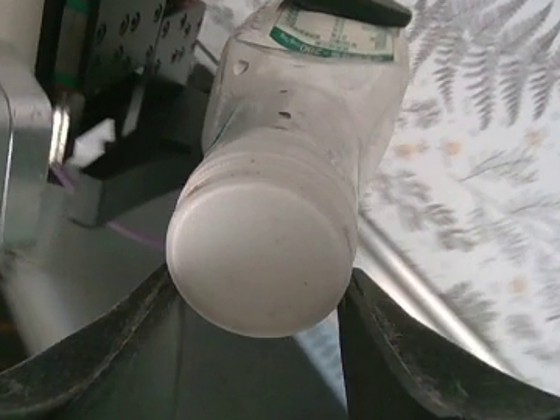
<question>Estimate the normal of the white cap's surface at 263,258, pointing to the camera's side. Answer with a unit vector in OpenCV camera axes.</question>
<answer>x=-0.08, y=0.40, z=-0.91</answer>
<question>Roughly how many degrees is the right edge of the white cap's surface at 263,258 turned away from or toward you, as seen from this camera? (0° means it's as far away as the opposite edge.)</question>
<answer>7 degrees toward me.</answer>
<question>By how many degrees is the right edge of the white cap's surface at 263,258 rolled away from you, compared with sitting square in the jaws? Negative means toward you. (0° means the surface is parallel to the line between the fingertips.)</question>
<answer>-5</answer>
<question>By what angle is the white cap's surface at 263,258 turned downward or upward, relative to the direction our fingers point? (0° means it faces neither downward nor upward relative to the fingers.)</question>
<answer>27 degrees upward.</answer>
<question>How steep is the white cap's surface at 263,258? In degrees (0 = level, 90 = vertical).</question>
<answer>46 degrees.</answer>
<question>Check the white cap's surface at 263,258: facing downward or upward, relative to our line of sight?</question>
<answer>Downward.</answer>
